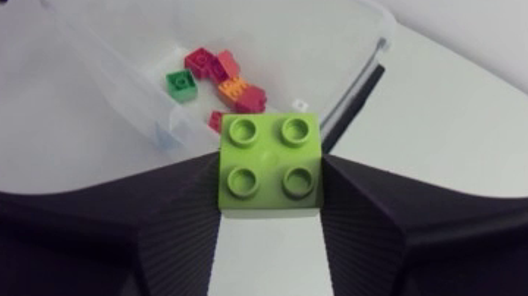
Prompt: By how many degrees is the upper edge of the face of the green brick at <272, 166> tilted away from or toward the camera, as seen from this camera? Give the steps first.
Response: Normal (right, down, forward): [-0.03, -0.19, -0.98]
Result: away by 8°

